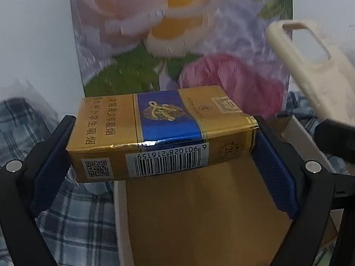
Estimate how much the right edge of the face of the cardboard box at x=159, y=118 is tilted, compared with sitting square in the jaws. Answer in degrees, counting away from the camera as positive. -2
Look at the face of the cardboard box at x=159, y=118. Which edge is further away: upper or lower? The upper edge.
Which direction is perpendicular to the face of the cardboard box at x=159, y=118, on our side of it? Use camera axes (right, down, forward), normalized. x=0.01, y=-0.80, z=-0.60
